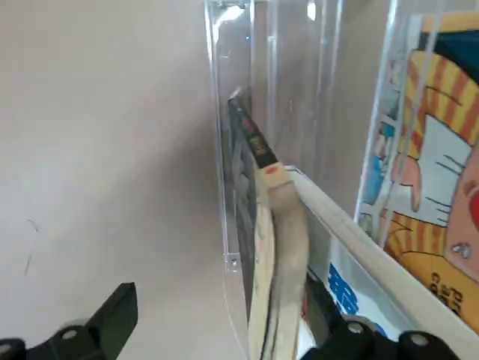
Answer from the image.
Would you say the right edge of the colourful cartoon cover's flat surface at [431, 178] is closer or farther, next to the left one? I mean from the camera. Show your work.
Normal (right, down, forward): x=-0.98, y=0.11, z=-0.17
Result: closer
